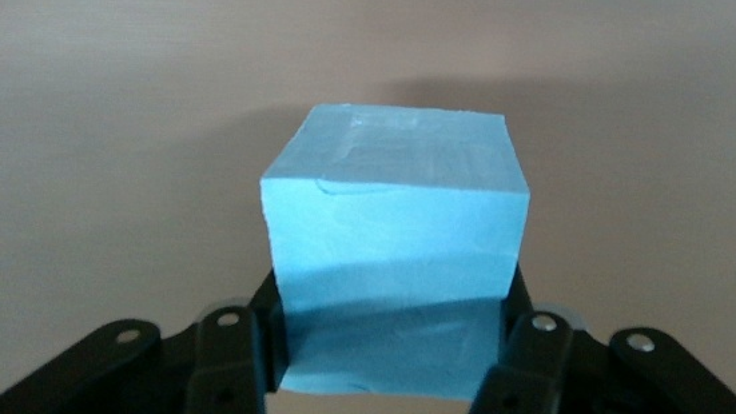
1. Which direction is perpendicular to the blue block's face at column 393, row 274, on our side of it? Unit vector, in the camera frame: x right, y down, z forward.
[-0.05, 0.49, -0.87]
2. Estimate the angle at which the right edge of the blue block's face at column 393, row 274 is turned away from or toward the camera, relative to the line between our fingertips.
Away by 4 degrees.
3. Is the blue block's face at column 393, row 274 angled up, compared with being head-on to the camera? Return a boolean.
False
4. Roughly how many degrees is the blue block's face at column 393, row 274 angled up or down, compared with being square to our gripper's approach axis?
Down by 13 degrees.
